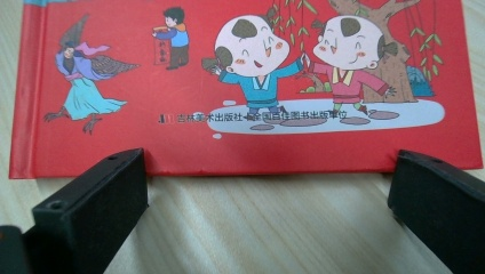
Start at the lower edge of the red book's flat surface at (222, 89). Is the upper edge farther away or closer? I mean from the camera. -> farther away
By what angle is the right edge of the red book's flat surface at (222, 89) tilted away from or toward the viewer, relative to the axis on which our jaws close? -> toward the viewer by 3°
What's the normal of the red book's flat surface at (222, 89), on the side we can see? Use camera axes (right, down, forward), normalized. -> [-0.04, -0.23, -0.97]
